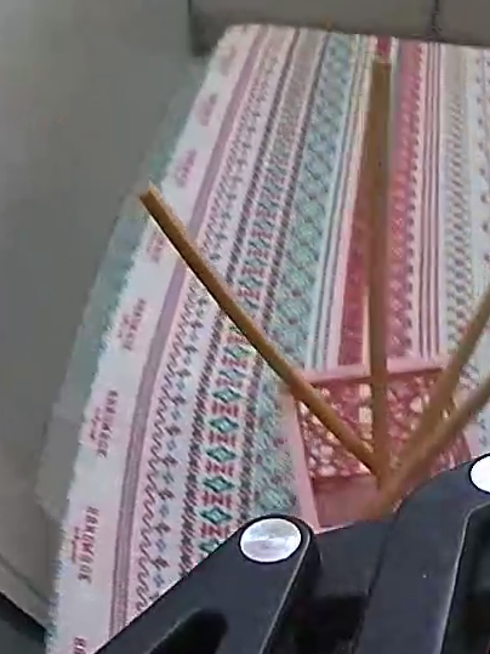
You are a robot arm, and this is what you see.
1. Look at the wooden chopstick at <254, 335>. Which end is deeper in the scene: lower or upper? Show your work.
Ends: upper <143, 190>; lower <378, 469>
Axis, lower to upper (right, down, forward): x=-0.62, y=-0.72, z=-0.30
Result: lower
